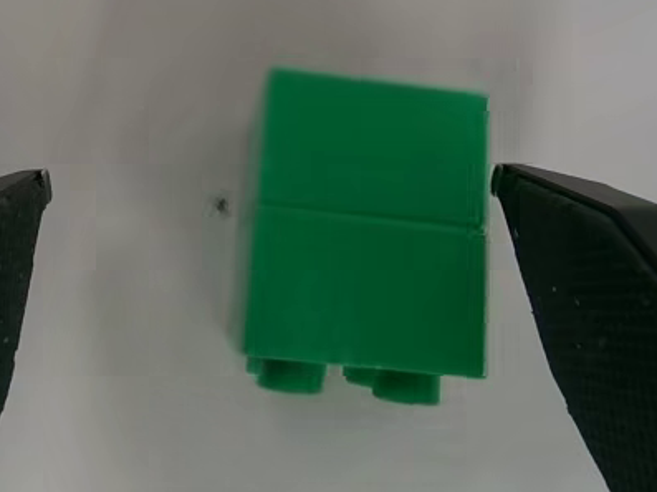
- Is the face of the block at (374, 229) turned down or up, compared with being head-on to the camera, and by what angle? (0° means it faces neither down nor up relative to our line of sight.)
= 6 degrees up
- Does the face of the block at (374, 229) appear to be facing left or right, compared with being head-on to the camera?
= right
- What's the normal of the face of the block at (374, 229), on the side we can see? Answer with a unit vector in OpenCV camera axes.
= x=0.15, y=-0.07, z=-0.99
